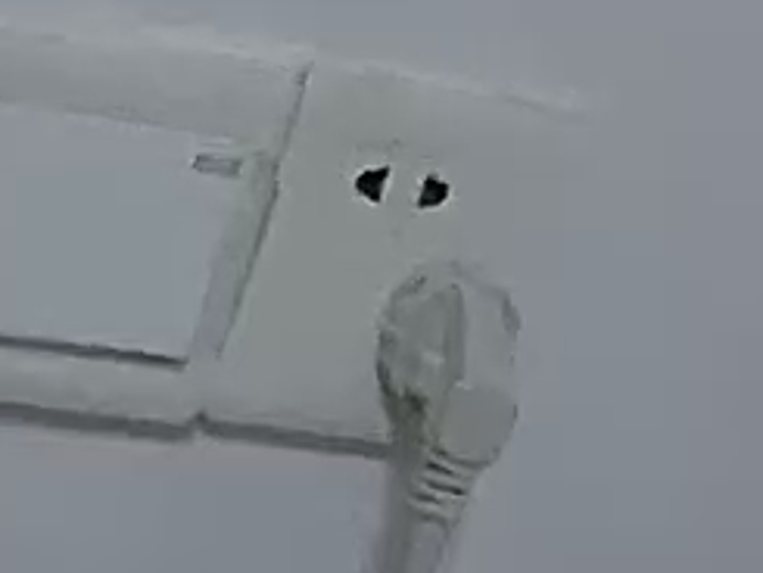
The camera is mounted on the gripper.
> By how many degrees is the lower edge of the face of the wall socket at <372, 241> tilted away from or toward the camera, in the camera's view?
27° away from the camera
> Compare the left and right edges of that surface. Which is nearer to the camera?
The left edge
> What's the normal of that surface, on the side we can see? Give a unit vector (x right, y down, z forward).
[0.44, 0.42, -0.79]
